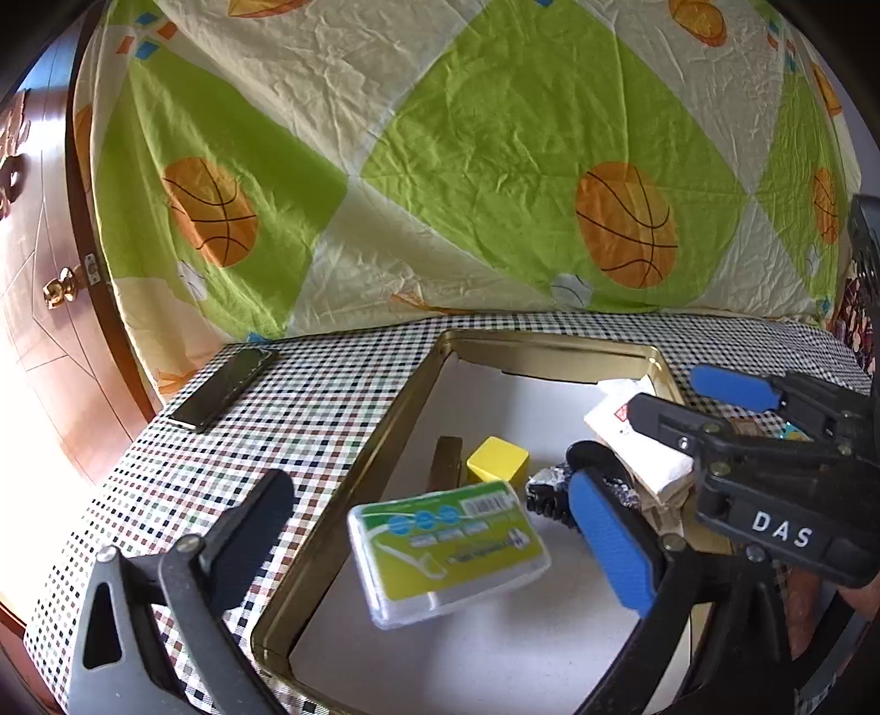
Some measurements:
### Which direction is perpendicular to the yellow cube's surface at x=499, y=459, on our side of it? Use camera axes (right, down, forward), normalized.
x=-0.09, y=-0.84, z=-0.53

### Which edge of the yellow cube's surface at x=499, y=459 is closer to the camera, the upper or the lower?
lower

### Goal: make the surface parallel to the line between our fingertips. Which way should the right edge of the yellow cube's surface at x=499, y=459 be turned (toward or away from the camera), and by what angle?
turn it 7 deg away from the camera

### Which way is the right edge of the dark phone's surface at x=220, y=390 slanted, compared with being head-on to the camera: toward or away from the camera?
toward

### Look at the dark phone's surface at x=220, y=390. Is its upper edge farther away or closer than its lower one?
farther away

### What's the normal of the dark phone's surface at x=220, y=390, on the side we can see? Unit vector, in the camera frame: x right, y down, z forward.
x=-0.09, y=-0.85, z=-0.51

